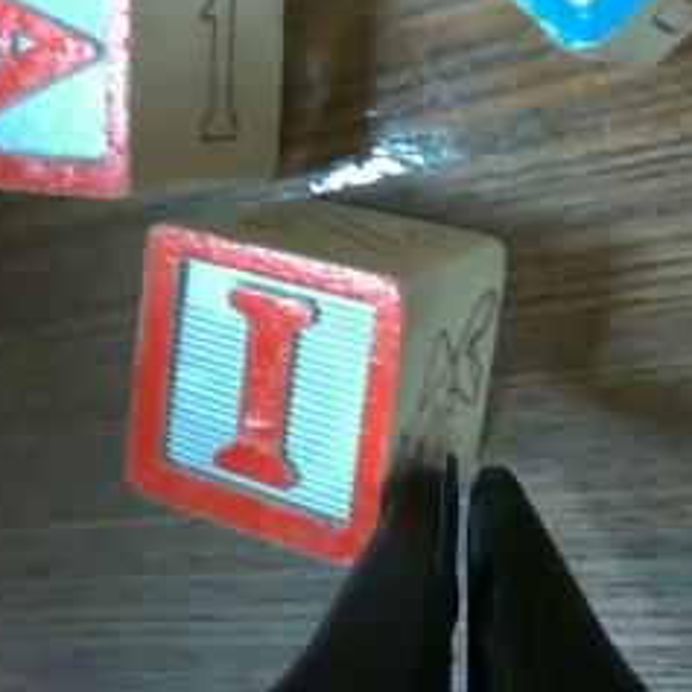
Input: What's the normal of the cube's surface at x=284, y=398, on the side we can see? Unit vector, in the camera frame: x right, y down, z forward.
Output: [-0.46, 0.21, -0.86]
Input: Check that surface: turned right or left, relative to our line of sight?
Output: Left
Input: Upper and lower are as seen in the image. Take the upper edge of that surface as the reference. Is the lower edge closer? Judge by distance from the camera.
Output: Nope
